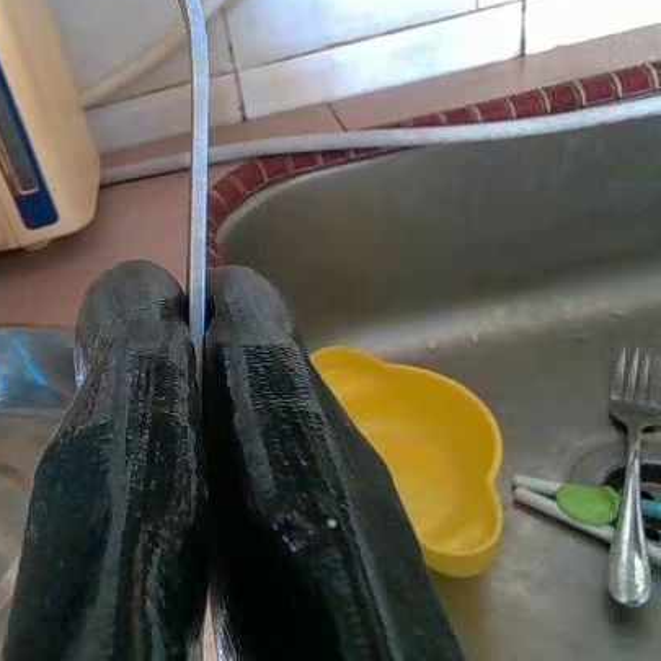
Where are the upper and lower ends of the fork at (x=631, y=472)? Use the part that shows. (x=638, y=348) and (x=625, y=606)
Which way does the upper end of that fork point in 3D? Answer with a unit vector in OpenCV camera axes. (0.34, -0.60, 0.73)
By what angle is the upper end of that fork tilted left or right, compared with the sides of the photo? 3° right
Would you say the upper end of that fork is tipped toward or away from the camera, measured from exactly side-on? away from the camera
